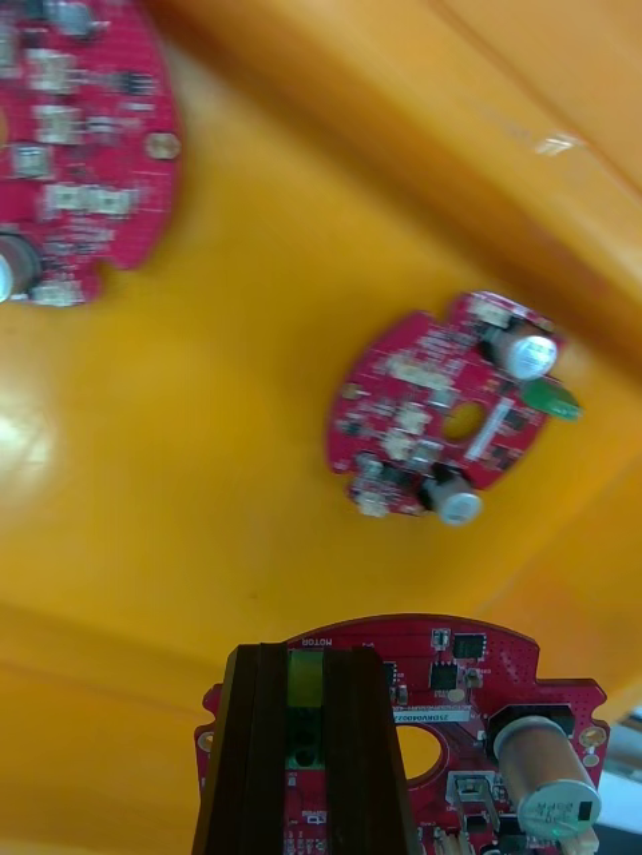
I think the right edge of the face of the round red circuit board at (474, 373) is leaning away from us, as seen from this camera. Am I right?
Yes
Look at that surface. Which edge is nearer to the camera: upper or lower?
The upper edge
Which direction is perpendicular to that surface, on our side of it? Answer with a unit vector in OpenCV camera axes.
x=0.28, y=0.56, z=-0.78
